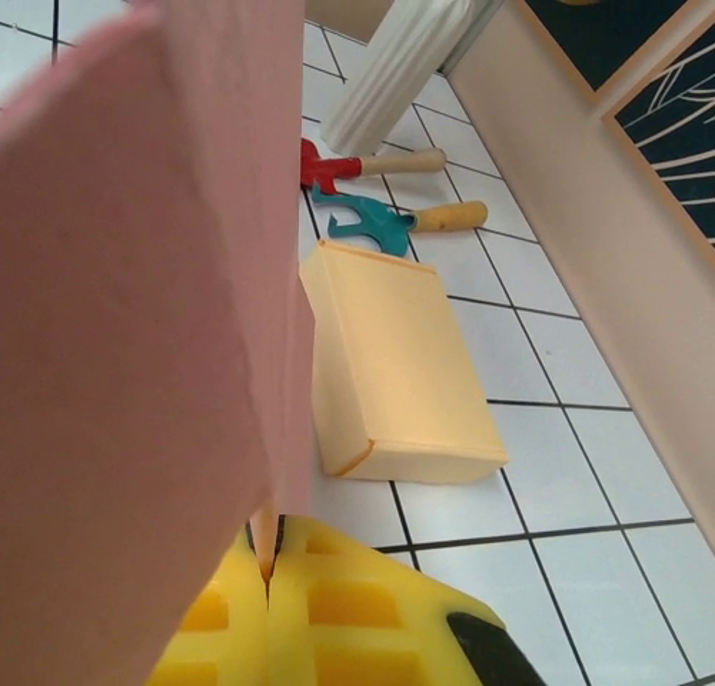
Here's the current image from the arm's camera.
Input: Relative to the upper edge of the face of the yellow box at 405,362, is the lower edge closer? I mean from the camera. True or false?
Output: true
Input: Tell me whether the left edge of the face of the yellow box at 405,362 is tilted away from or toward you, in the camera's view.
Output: toward
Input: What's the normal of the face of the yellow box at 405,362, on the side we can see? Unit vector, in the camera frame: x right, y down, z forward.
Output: x=0.53, y=-0.54, z=-0.65
